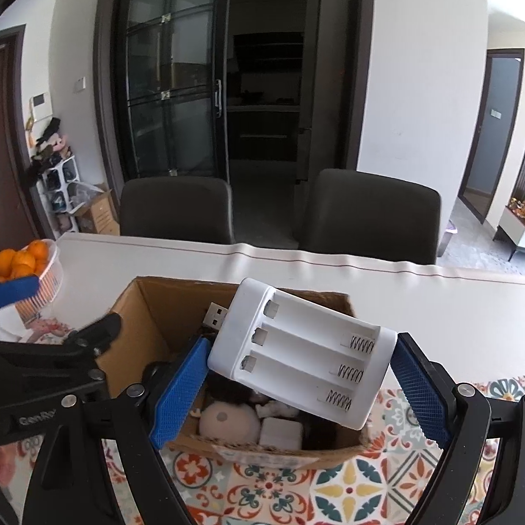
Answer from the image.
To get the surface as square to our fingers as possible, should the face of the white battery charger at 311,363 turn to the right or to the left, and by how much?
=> Turn it to the right by 6 degrees.
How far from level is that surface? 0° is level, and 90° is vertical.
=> 33 degrees.
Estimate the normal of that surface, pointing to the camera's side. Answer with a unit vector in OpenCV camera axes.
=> (-0.22, -0.34, -0.92)
